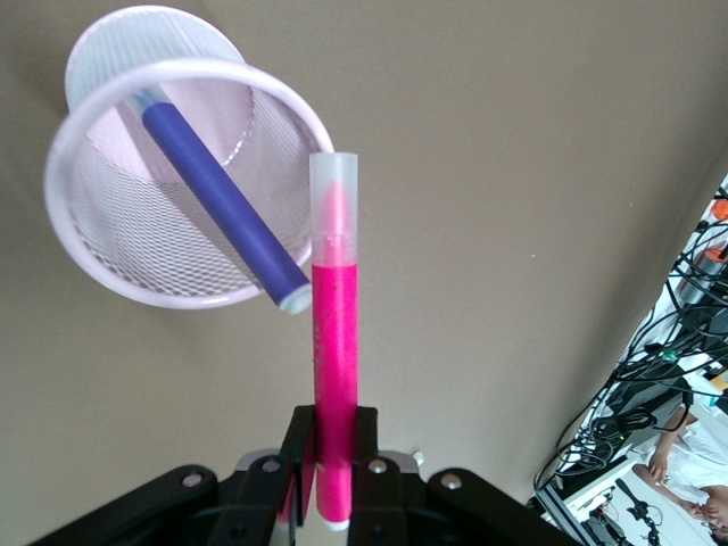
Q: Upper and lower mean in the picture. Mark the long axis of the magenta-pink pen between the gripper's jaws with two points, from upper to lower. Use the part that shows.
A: (333, 152) and (336, 529)
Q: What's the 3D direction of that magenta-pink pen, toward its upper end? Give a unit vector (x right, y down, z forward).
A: [0.01, -0.98, -0.18]
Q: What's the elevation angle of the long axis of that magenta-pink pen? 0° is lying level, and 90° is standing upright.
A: 27 deg.
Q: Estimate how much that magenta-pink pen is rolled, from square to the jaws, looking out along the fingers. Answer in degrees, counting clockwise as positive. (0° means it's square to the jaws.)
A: 1
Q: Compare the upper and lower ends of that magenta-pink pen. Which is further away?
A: The lower end.
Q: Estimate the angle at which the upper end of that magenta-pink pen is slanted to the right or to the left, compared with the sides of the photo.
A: 0 deg.
